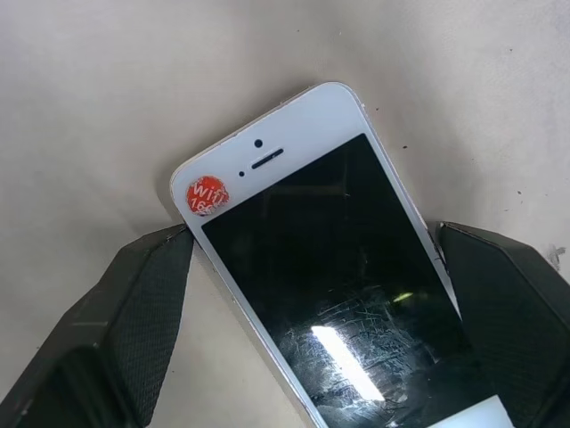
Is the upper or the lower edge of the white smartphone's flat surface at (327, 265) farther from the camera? Lower.
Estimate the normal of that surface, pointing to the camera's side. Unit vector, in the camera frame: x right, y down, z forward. [-0.01, 0.13, -0.99]
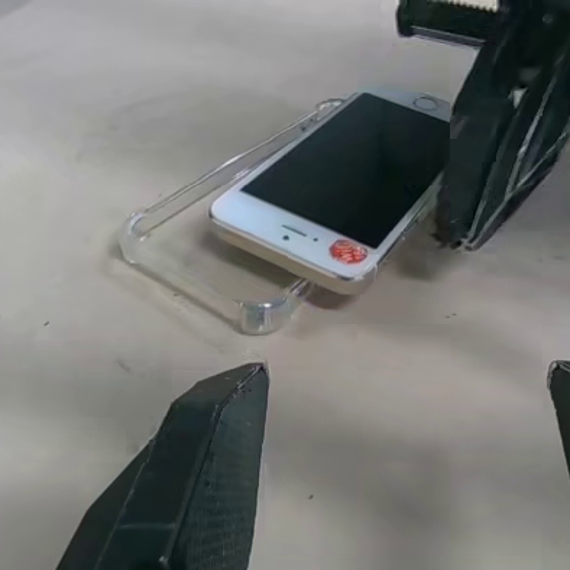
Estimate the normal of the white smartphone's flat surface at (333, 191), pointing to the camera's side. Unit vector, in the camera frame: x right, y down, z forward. [0.04, -0.73, -0.69]
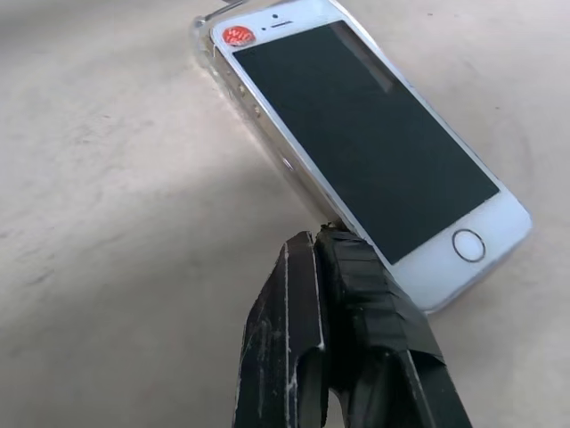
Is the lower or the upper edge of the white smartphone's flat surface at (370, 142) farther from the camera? Upper.
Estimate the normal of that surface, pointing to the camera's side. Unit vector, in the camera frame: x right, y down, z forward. [0.13, -0.37, -0.92]
